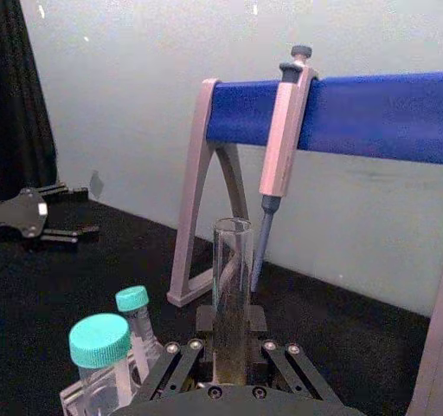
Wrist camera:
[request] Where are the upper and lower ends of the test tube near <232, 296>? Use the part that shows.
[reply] <235, 217> and <228, 384>
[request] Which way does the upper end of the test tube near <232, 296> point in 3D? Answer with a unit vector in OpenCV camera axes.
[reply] (0.03, -0.98, -0.18)
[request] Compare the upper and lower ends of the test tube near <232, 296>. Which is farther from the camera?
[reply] Lower.
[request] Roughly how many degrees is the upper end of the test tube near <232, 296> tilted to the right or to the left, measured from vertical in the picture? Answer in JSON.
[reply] {"direction": "right", "degrees": 2}
